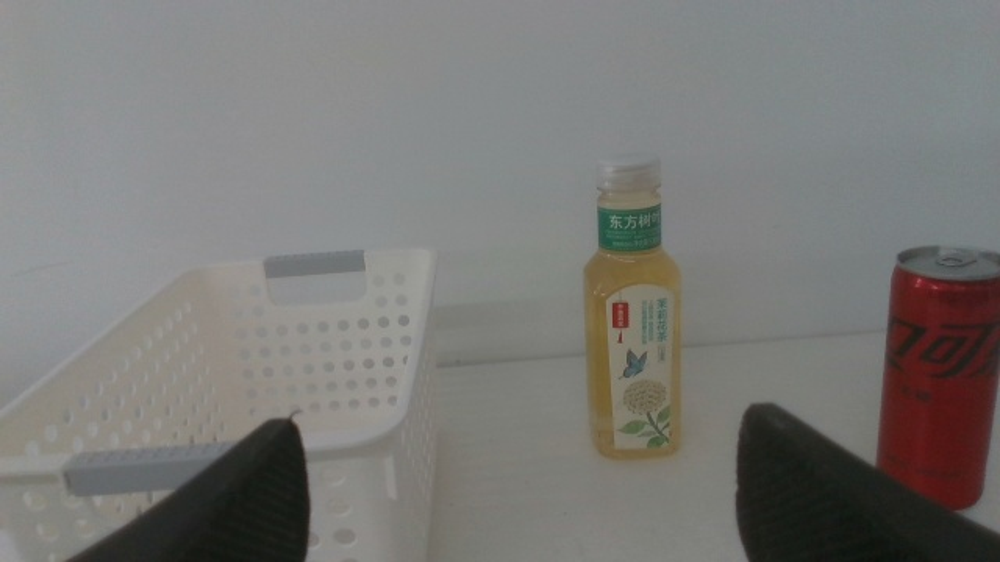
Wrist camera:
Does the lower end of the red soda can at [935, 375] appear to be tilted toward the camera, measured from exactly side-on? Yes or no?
no
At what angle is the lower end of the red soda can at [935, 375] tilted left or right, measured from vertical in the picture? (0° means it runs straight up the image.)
1 deg left
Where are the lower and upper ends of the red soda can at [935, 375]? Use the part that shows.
[932, 506] and [936, 247]
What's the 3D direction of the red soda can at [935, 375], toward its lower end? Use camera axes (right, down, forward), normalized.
(0.24, 0.88, 0.41)
